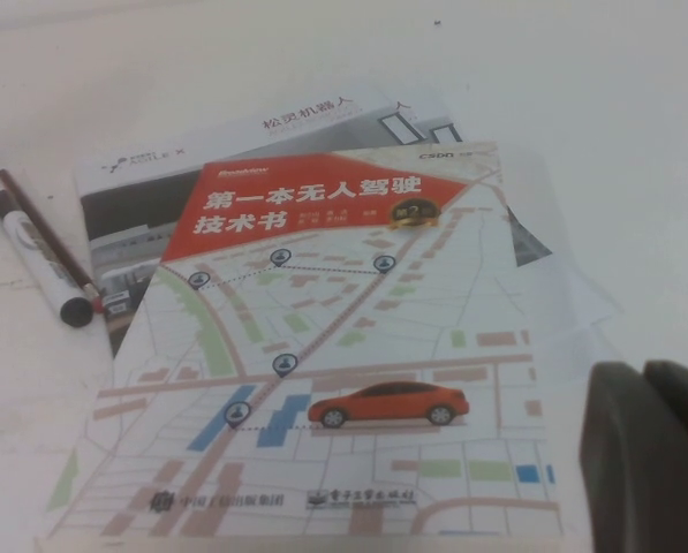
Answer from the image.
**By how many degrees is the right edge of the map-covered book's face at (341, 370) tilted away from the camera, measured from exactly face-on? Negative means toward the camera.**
-11

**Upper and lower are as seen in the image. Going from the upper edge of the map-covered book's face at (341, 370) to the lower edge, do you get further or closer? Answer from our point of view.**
closer

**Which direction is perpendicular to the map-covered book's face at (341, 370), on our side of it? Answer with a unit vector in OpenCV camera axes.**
x=-0.14, y=-0.76, z=-0.63

